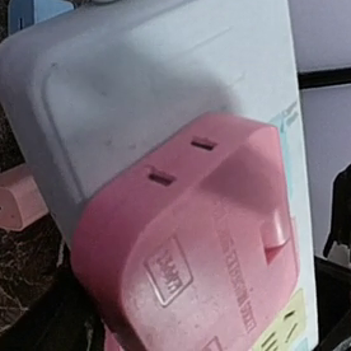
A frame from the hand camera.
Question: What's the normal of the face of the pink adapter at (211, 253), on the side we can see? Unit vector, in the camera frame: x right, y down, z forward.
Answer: x=0.69, y=0.28, z=-0.67

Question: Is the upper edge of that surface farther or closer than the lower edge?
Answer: closer

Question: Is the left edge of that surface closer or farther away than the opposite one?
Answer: closer

